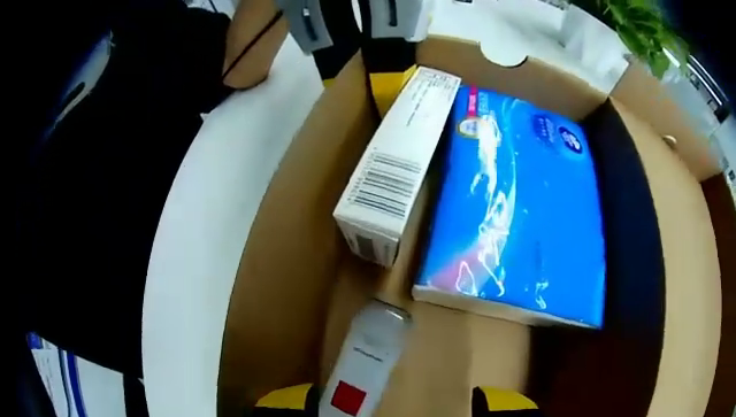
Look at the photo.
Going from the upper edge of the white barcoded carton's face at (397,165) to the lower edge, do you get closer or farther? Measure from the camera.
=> closer
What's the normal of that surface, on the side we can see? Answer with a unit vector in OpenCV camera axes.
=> x=-0.14, y=-0.46, z=-0.88
